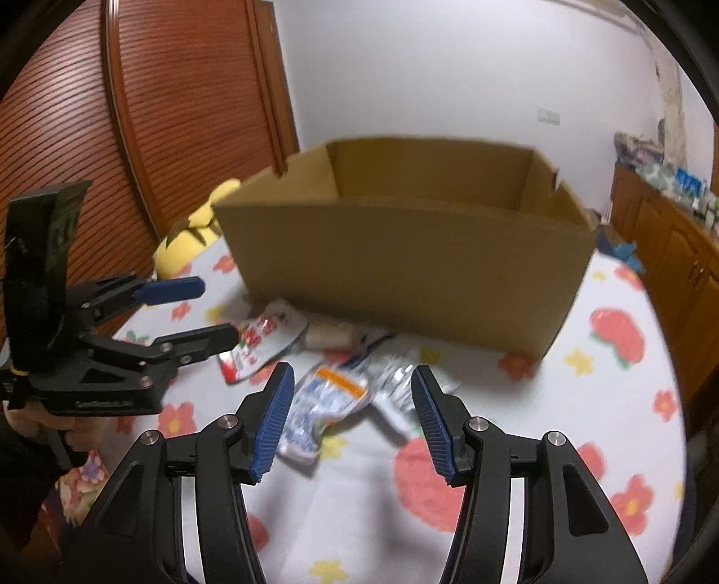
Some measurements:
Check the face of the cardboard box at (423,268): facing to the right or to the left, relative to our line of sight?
left
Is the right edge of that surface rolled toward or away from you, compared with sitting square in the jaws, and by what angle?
toward by 23 degrees
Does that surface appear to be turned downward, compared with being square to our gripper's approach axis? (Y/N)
Y
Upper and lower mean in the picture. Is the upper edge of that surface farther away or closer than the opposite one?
closer
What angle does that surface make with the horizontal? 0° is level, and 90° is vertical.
87 degrees
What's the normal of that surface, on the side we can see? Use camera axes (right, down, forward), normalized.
[-0.37, 0.68, -0.64]
